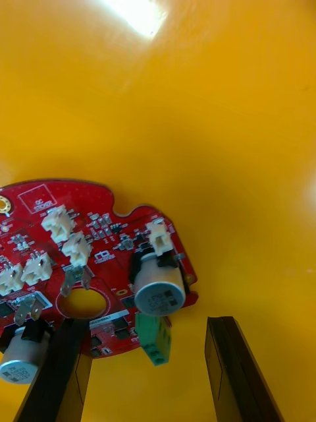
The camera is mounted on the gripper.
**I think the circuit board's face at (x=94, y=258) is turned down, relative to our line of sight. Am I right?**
yes

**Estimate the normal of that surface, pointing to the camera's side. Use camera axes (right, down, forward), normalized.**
x=0.10, y=0.50, z=-0.86

